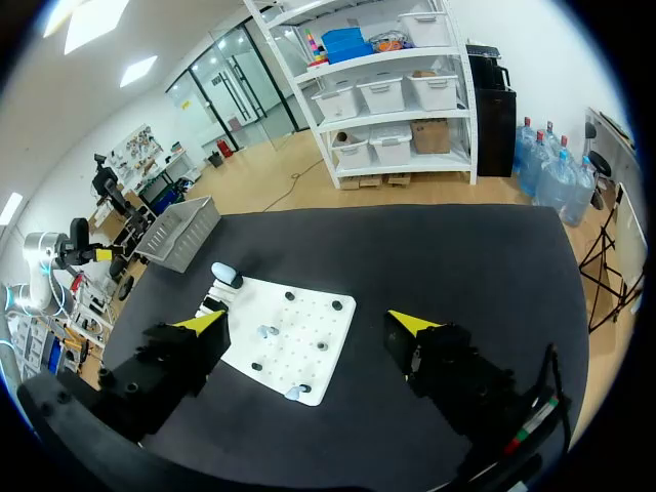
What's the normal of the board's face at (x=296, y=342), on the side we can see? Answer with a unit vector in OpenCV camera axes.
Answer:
[-0.32, -0.63, -0.71]
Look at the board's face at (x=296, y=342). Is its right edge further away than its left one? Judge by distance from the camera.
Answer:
no
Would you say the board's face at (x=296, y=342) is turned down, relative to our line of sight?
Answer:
no
